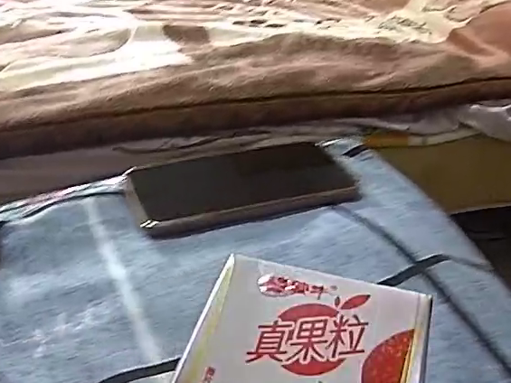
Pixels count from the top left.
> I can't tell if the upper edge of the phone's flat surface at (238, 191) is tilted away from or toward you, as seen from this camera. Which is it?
Away.
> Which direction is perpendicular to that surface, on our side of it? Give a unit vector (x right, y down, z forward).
(0.05, -0.84, -0.55)
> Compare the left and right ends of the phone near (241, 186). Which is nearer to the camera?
Left.
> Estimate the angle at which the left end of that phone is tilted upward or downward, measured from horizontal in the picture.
Down by 9°.
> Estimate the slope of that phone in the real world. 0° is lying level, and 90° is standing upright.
1°.
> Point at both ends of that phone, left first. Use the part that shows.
(127, 207) and (356, 169)
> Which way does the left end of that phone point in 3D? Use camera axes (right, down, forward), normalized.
(-0.93, 0.16, -0.33)
